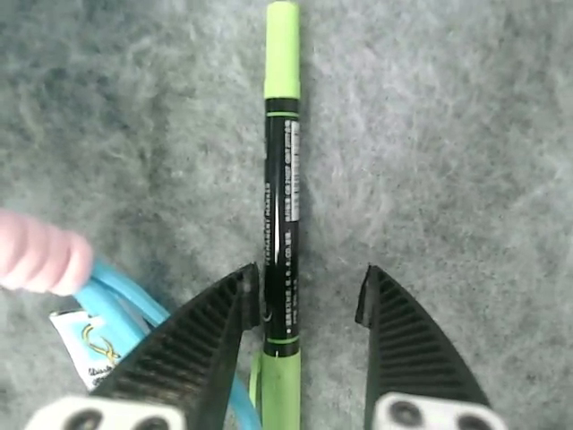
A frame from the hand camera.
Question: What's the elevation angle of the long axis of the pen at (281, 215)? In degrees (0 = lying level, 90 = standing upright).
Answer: 2°

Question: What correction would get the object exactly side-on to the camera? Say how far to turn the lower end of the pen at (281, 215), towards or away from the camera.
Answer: turn it 3° towards the camera

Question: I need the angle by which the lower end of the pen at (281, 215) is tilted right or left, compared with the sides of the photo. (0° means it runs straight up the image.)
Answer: 0°

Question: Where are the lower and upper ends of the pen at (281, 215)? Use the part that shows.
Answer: (279, 429) and (283, 1)

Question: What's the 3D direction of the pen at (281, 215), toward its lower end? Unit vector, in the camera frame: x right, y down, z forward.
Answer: [-0.01, 1.00, 0.04]

